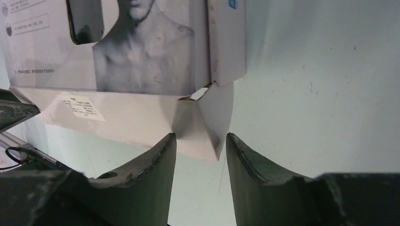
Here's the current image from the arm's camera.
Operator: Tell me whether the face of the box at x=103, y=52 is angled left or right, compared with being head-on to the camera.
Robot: left
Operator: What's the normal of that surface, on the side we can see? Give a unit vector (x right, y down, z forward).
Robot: x=-0.50, y=0.16, z=-0.85
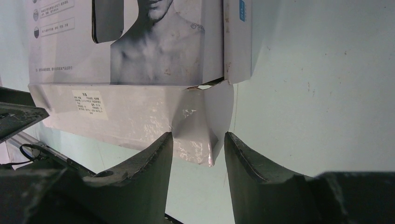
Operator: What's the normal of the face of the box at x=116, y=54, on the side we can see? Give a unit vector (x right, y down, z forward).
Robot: x=-0.50, y=0.01, z=-0.86
